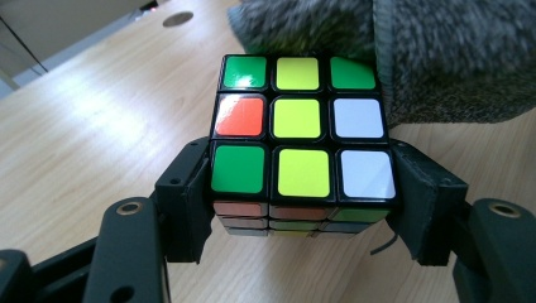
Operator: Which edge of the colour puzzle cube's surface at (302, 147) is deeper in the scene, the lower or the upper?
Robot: the upper edge
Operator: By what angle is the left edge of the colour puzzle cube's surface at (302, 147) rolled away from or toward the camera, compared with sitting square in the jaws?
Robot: 1° away from the camera
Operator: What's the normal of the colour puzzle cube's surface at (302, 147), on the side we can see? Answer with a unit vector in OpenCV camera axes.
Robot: x=-0.02, y=-0.42, z=-0.91
